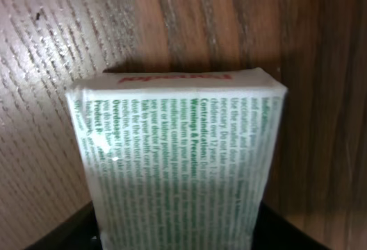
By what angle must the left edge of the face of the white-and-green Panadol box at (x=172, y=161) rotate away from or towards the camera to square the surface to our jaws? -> Turn it 1 degree towards the camera
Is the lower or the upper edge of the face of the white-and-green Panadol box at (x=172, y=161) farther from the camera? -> Lower
